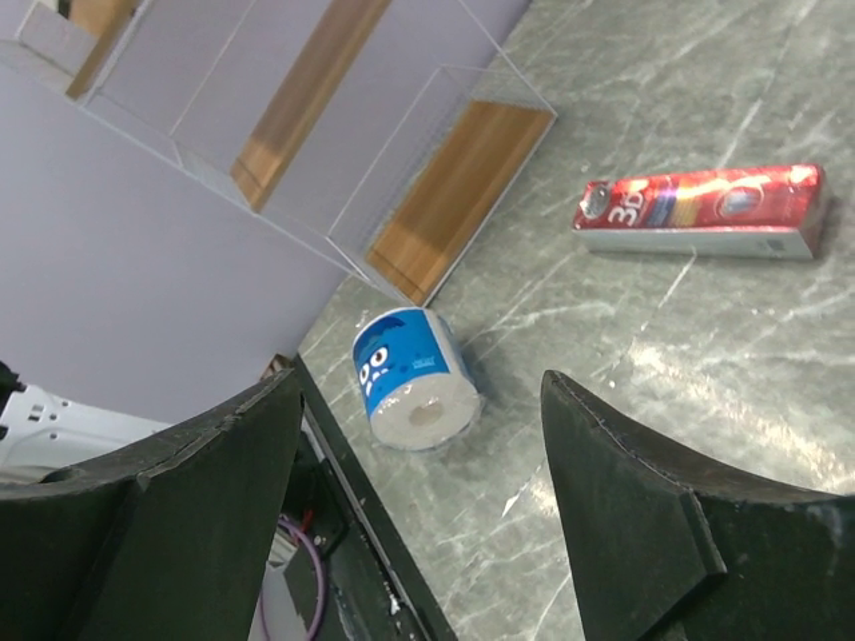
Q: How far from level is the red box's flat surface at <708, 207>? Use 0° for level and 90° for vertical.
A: 2 degrees
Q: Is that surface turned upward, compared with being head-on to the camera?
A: Yes
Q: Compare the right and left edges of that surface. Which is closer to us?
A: The right edge
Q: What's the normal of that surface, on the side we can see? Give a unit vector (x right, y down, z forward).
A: (-0.72, -0.39, -0.58)
